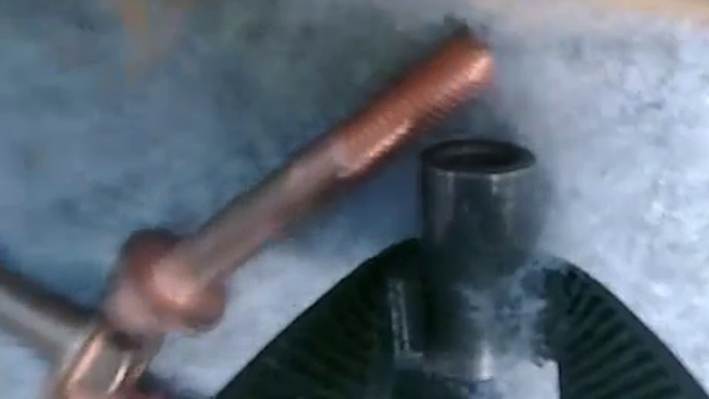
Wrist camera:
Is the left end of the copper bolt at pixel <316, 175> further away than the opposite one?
yes
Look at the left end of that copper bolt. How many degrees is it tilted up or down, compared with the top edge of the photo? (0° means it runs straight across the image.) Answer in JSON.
{"direction": "down", "degrees": 37}
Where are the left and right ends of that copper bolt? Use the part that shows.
<116, 324> and <486, 48>
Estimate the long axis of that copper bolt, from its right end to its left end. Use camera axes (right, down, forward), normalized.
x=-0.75, y=0.56, z=0.35
